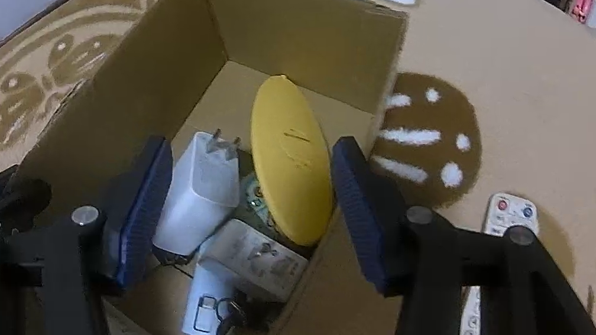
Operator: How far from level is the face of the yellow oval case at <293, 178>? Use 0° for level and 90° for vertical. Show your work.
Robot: Normal (right, down, forward): x=0.42, y=-0.60, z=-0.68
Up: x=-0.06, y=-0.42, z=-0.91
Result: 33 degrees
